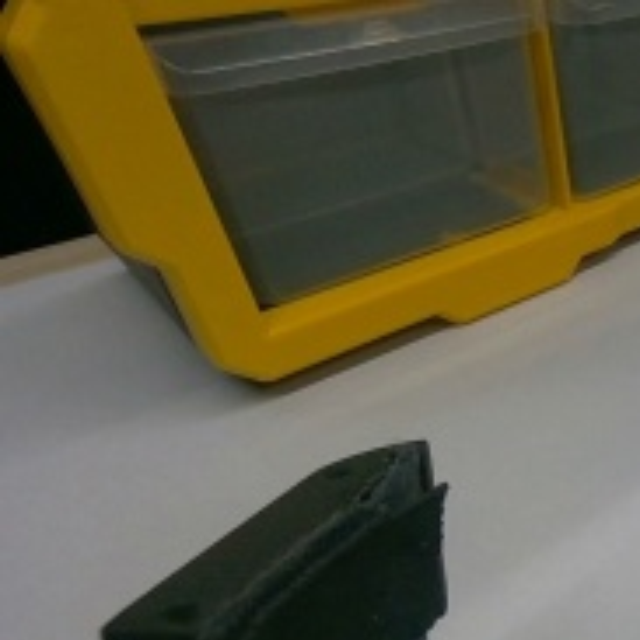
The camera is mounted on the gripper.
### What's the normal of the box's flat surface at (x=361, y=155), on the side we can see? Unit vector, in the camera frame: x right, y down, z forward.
[0.40, 0.38, -0.83]

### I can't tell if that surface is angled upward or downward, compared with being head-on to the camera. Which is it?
down

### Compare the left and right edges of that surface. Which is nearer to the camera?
left

